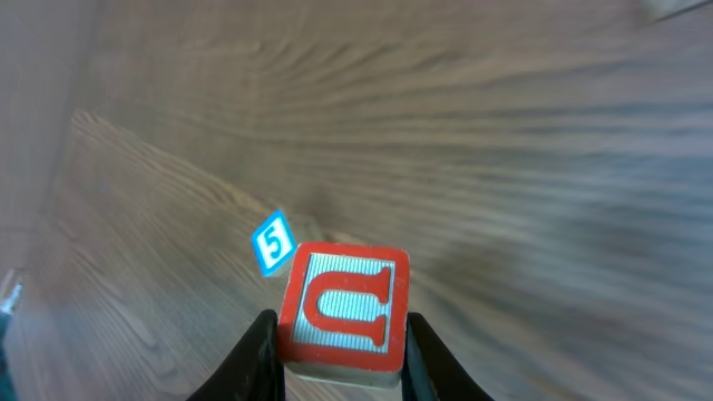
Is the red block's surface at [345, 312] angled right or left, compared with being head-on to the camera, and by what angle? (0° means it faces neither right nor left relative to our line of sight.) 7° left
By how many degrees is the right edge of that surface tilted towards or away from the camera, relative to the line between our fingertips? 6° towards
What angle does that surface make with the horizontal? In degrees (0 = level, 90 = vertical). 37°
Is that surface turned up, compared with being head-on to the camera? Yes
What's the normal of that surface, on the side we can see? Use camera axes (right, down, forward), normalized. (-0.10, -0.56, -0.82)
